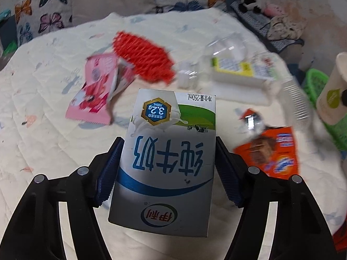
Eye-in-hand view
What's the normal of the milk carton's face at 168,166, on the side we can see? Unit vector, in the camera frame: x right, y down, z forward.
(-0.01, -0.40, -0.92)

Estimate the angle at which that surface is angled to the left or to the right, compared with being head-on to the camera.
2 deg to the left.

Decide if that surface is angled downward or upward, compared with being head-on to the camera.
Upward.

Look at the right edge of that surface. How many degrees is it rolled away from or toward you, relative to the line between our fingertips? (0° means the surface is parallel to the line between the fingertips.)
4 deg toward me.

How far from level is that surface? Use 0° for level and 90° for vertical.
6 deg.

